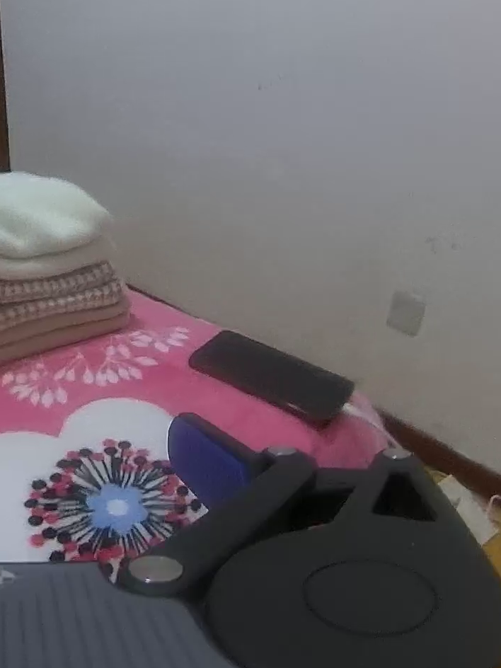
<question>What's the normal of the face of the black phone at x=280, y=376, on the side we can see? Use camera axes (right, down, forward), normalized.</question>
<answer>x=0.07, y=-0.83, z=-0.55</answer>
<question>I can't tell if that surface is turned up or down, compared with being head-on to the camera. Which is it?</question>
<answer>Up</answer>
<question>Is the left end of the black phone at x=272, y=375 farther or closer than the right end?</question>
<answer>Farther</answer>
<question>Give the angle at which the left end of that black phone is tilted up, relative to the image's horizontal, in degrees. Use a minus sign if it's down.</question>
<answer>25</answer>
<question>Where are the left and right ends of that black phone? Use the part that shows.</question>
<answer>x=195, y=341 and x=347, y=410</answer>
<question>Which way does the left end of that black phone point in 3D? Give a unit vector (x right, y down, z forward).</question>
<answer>x=-0.85, y=-0.34, z=0.40</answer>
